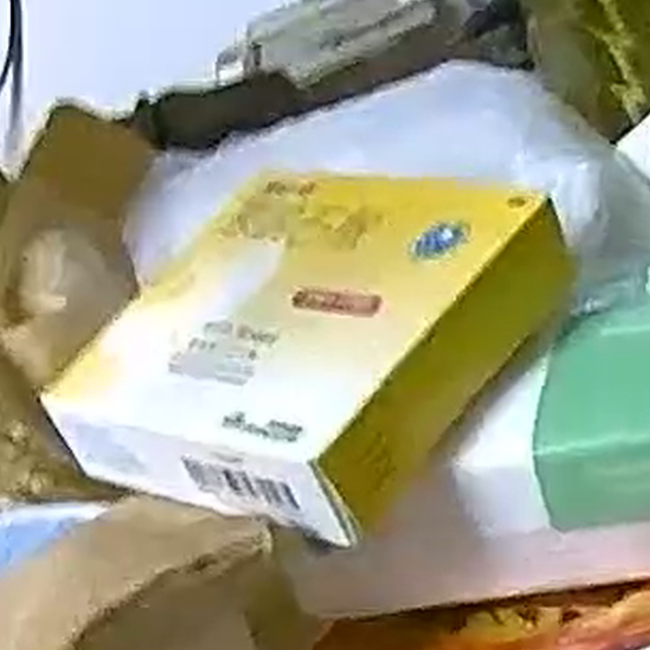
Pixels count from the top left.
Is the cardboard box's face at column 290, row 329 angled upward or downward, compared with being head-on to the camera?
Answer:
Up
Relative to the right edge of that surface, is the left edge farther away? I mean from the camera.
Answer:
Yes
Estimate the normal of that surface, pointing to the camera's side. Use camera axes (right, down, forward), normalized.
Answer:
(-0.40, -0.75, -0.52)
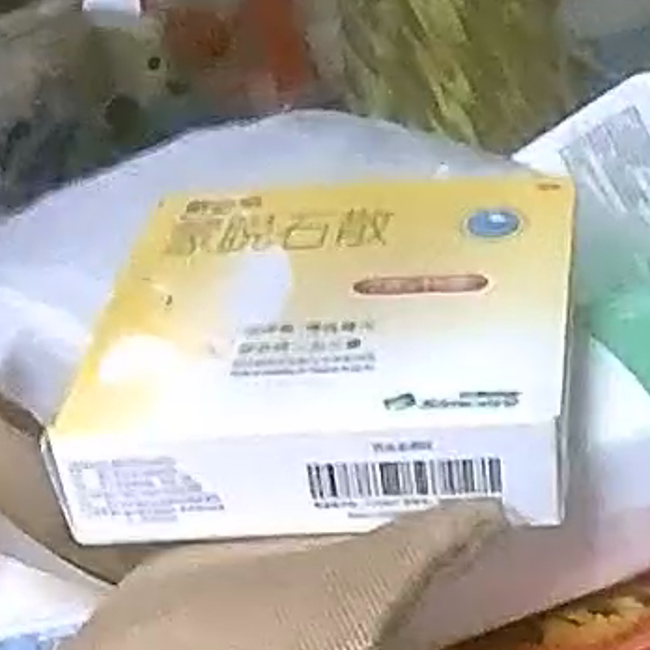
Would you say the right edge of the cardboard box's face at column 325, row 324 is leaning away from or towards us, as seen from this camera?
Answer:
Towards
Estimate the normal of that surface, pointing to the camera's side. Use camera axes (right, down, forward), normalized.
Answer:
(-0.13, -0.82, -0.55)
